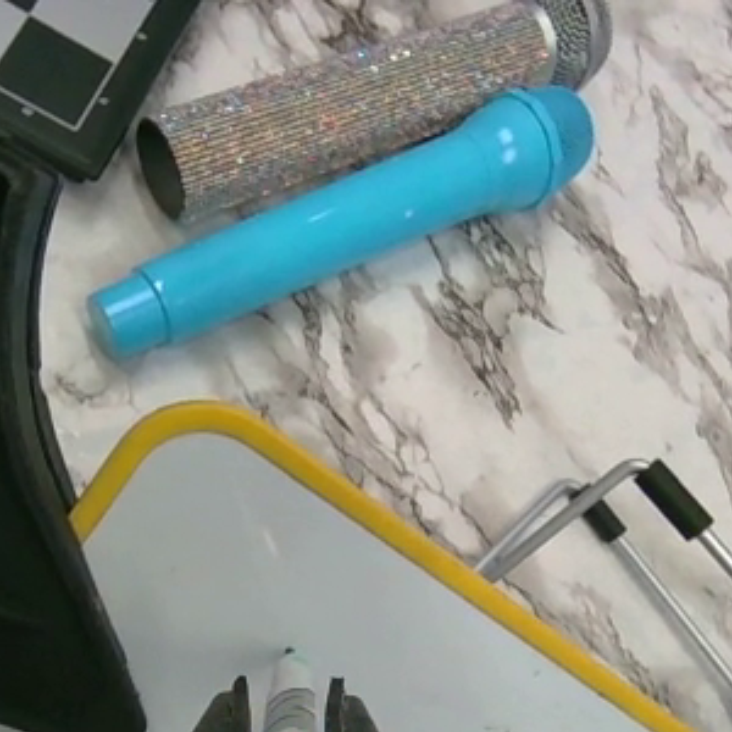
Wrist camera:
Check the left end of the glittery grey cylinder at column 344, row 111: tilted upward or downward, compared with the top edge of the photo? downward
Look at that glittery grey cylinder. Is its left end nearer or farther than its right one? nearer
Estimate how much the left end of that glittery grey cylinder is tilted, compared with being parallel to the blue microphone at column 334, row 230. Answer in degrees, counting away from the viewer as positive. -2
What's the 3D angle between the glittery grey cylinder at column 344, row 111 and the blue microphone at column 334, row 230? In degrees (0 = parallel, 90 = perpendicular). 3 deg
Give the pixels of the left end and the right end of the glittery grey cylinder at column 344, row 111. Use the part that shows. column 147, row 185 and column 555, row 33
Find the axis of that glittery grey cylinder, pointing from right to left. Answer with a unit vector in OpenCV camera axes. [-0.79, 0.38, -0.48]
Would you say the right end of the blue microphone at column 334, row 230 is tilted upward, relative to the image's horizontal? yep
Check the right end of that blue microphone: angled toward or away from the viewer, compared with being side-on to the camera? away from the viewer
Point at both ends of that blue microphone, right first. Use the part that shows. column 590, row 118 and column 96, row 337
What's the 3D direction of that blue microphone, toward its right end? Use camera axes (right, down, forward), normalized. [0.81, -0.40, 0.44]
